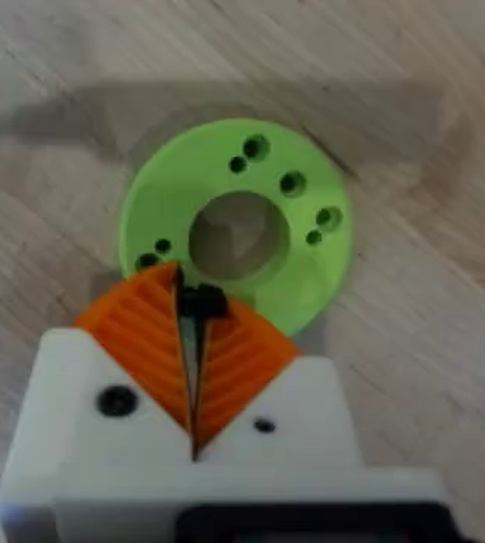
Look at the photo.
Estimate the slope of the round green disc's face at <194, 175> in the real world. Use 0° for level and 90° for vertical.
0°
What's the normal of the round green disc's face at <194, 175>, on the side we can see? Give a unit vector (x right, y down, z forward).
[0.19, 0.22, -0.96]
